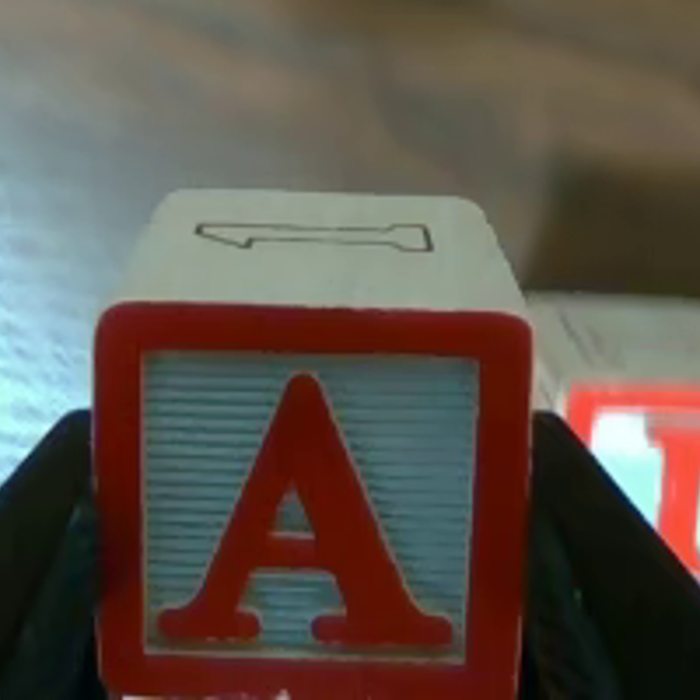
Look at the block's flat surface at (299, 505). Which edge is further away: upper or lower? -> lower
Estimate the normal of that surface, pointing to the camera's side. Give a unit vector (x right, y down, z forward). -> x=0.03, y=0.31, z=-0.95
